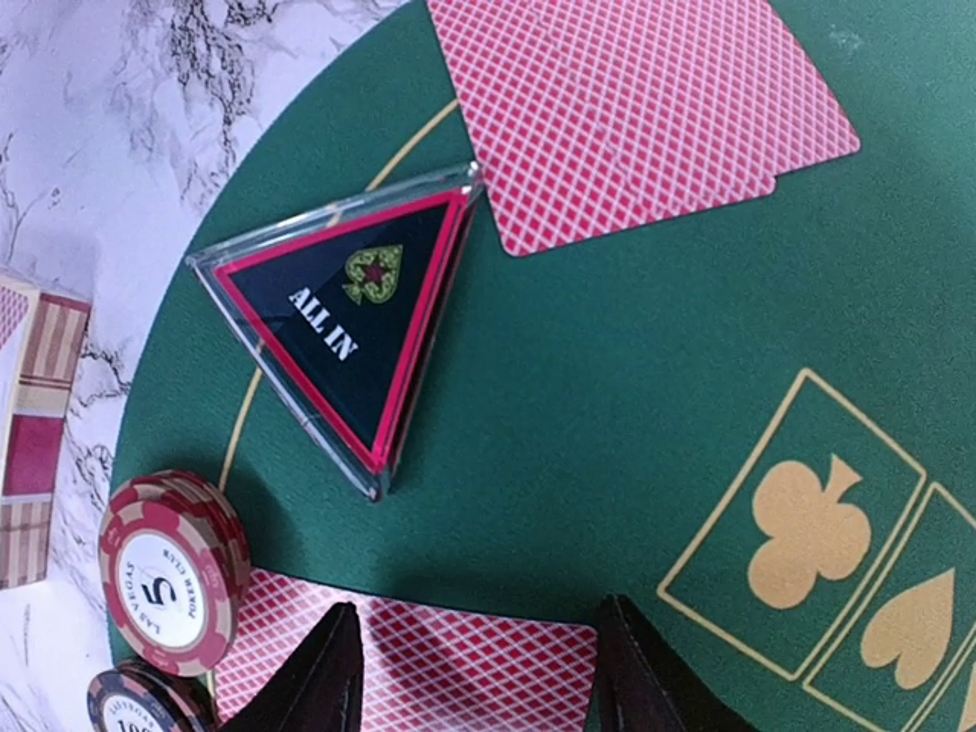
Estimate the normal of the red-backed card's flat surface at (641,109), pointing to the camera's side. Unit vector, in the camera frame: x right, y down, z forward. [-0.12, -0.11, -0.99]
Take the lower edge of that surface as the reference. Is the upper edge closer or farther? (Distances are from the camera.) farther
